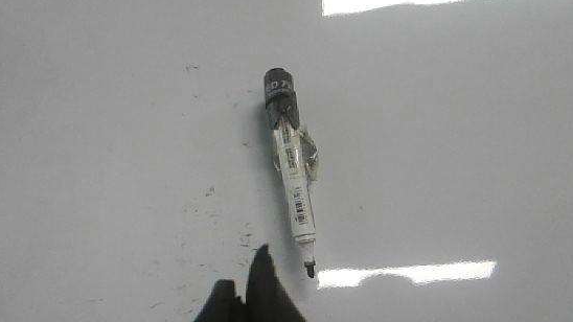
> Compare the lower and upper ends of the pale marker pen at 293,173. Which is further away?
upper
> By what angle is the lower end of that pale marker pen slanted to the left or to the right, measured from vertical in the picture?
right by 10 degrees
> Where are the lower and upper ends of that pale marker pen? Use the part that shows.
311,277 and 275,68
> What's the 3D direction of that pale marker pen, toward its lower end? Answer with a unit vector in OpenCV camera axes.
x=0.17, y=0.96, z=-0.23
